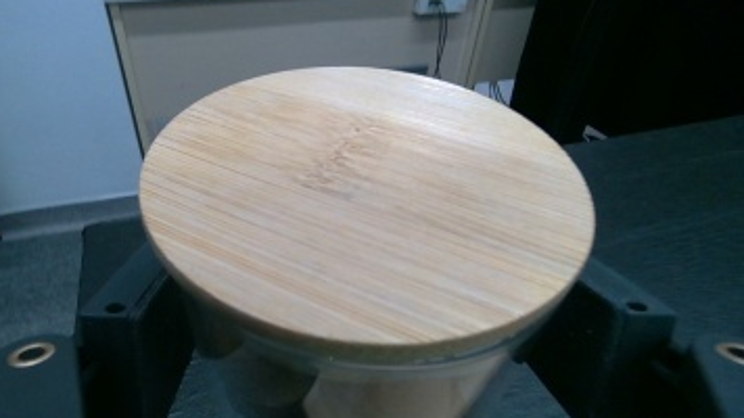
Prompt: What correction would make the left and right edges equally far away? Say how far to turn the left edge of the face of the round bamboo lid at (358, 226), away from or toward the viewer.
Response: turn it 8° away from the viewer

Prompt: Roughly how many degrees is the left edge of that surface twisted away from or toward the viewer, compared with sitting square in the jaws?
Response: 0°

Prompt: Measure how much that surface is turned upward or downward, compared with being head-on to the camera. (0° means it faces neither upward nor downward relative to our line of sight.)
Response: 45° upward

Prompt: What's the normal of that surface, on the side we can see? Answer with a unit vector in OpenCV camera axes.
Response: x=0.11, y=-0.73, z=-0.67

